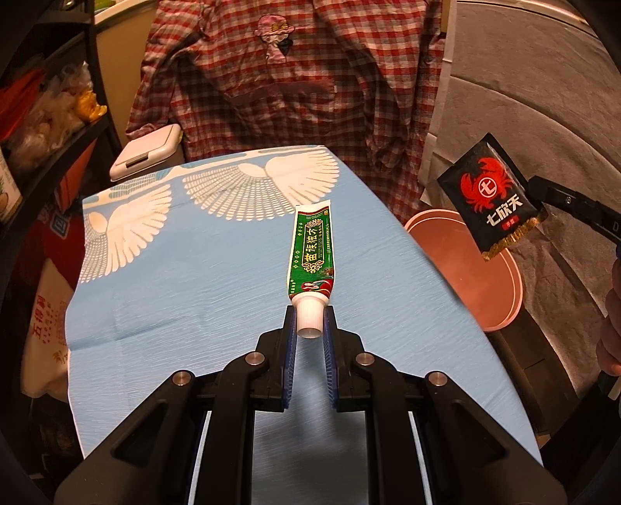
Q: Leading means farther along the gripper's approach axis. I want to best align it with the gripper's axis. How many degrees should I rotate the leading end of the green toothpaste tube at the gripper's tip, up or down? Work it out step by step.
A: Ends: upper [312, 199]; lower [307, 338]
Axis, lower to upper (right, down, forward): [0.03, -0.71, 0.70]
Fingers: [-0.01, -0.26, 0.97]
Result: turn it down by 30°
